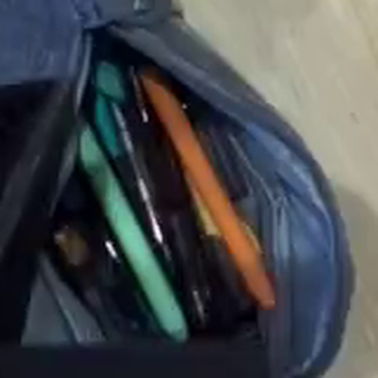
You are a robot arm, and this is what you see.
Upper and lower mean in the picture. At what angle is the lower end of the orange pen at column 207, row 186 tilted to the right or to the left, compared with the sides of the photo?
28 degrees right.
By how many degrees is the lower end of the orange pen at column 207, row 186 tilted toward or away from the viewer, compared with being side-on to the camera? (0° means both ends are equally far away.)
5 degrees away.
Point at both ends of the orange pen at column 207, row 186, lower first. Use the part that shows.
column 272, row 308 and column 146, row 69
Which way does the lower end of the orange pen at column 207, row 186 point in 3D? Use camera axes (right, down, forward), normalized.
[0.47, 0.88, 0.08]
